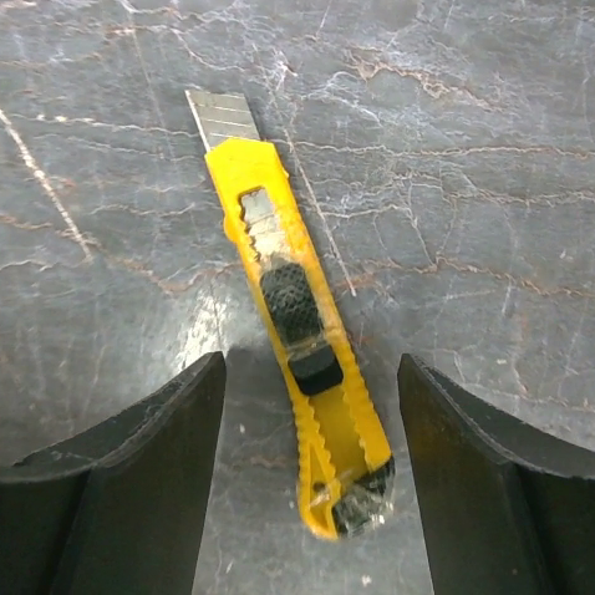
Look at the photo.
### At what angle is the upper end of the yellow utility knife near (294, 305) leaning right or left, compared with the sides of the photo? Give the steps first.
Ends: upper (217, 82); lower (372, 527)
Result: 19° left.

